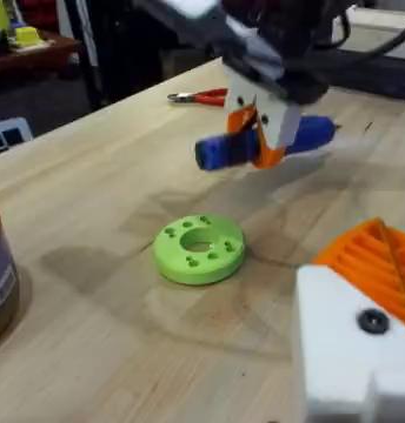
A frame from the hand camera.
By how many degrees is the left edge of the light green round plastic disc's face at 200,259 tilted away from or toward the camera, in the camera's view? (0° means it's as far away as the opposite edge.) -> Away from the camera by 9°
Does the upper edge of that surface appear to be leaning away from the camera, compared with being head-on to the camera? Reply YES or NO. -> YES
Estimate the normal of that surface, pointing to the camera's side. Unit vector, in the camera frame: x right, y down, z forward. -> (-0.10, -0.80, -0.59)
